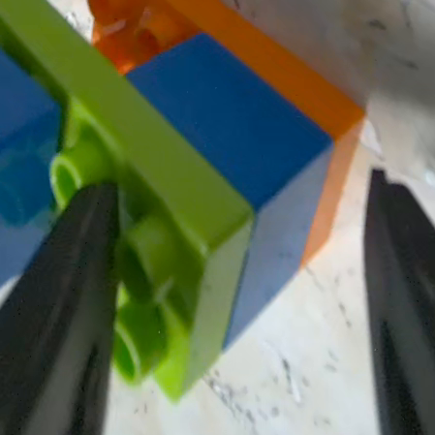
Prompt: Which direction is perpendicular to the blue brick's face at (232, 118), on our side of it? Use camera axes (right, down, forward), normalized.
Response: [0.17, -0.57, -0.80]

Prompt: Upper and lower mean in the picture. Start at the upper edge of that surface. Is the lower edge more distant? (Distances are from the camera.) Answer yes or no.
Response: no

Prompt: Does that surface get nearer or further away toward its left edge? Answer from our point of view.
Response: nearer

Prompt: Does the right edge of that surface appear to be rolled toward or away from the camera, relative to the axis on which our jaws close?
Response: away from the camera

